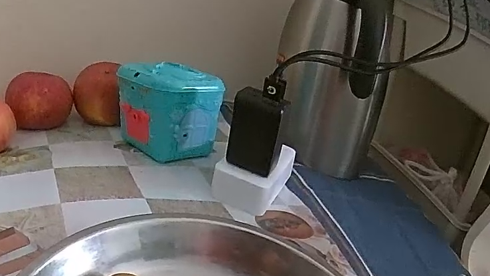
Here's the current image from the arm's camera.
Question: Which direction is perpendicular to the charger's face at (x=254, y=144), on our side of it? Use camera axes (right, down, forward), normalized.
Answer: (-0.27, 0.32, -0.91)

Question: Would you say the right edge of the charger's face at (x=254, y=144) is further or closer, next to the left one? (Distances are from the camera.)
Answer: closer

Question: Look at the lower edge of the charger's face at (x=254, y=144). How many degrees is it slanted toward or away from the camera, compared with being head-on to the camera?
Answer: 20 deg away

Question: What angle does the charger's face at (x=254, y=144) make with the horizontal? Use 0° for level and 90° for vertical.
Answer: 88 deg

